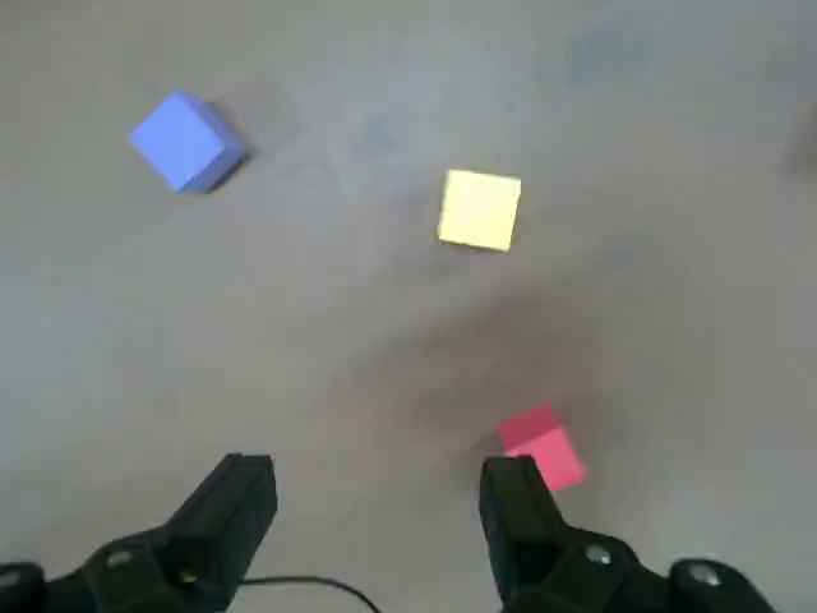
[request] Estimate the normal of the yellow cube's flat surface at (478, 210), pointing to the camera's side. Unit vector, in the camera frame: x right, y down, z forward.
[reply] (0.00, 0.25, -0.97)
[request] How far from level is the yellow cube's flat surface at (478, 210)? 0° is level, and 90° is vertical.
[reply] 2 degrees.
